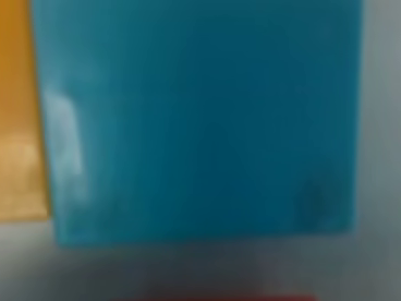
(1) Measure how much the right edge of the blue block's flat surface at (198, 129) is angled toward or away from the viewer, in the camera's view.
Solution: 4° away
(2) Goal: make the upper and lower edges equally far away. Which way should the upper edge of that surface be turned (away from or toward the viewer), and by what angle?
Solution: turn it 2° away from the viewer
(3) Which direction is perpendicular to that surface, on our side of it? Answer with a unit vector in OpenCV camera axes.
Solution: (0.06, 0.07, -1.00)
